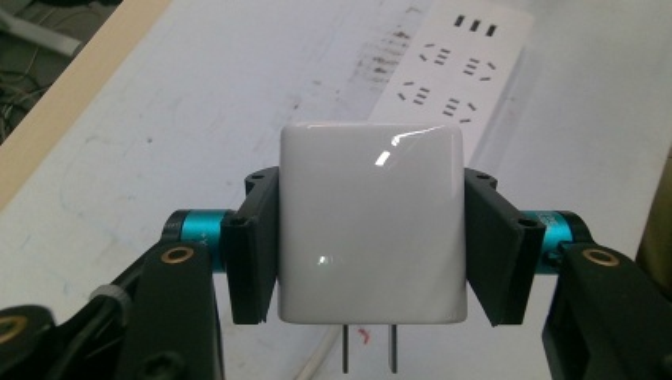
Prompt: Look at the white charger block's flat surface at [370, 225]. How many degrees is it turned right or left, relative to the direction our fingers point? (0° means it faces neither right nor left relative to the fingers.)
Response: left by 3 degrees

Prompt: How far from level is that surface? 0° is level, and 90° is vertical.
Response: 15 degrees

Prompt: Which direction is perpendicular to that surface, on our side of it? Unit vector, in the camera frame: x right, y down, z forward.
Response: (-0.06, -0.07, -1.00)

